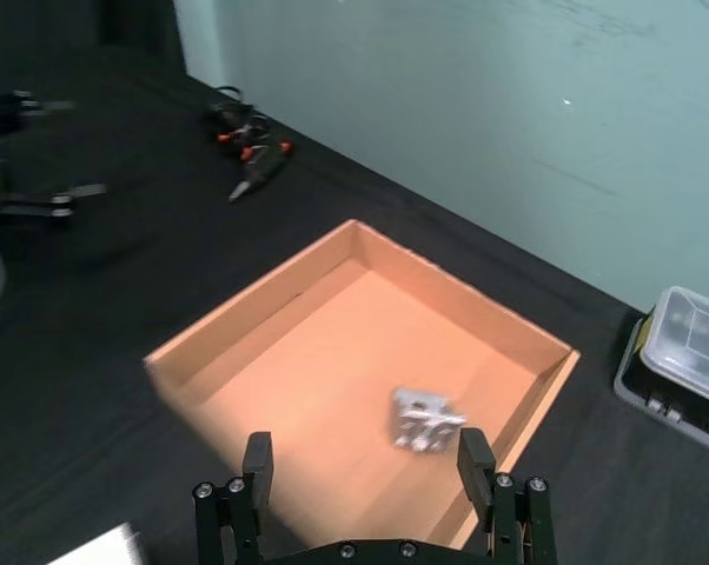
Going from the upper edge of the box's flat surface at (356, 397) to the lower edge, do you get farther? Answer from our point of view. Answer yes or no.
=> No.
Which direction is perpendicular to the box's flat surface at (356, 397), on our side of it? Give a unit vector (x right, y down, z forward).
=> x=0.12, y=-0.70, z=-0.70
